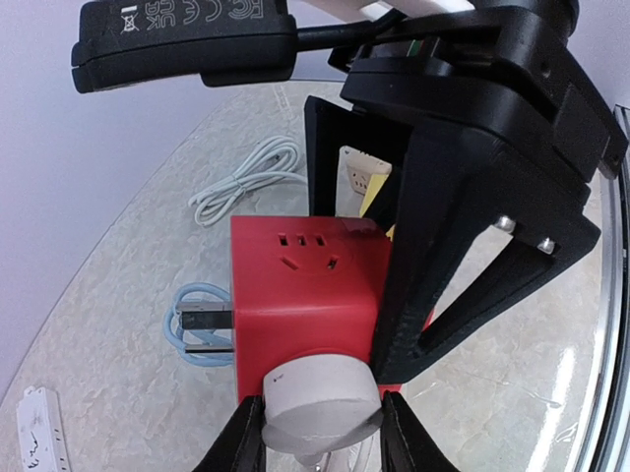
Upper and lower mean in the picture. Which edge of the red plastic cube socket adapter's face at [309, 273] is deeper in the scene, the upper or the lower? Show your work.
Normal (right, down, forward): [0.10, -0.83, -0.54]
Result: upper
